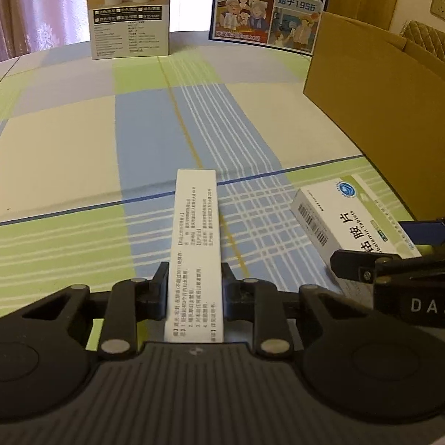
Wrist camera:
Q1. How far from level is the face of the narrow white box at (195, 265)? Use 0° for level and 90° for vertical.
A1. 5 degrees

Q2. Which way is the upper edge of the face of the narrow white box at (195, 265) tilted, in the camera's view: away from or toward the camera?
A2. away from the camera

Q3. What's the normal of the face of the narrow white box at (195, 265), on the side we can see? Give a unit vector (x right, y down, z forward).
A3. (0.09, -0.64, -0.77)

